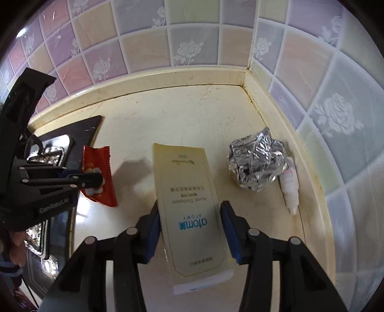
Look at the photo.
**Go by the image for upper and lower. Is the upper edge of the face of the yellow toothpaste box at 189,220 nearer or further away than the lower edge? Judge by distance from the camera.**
further away

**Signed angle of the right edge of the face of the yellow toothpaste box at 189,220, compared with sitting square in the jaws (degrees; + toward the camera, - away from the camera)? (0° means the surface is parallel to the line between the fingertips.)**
-19

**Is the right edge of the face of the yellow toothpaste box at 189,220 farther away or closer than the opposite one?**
farther away

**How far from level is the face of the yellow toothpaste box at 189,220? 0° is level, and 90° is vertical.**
22°

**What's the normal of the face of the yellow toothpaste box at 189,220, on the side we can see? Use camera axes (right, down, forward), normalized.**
[0.33, -0.54, -0.77]

